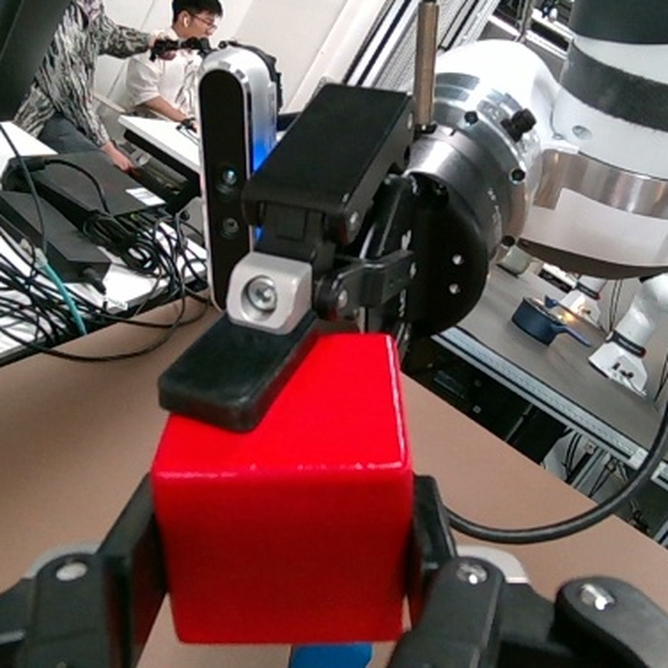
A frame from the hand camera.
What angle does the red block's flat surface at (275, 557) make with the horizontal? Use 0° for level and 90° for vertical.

82 degrees.

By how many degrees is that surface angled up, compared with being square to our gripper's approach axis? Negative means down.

-19

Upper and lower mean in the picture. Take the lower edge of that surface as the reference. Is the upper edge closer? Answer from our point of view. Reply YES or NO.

YES

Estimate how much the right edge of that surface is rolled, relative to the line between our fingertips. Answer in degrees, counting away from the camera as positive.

0

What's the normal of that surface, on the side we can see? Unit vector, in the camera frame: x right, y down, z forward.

x=0.00, y=0.51, z=-0.86

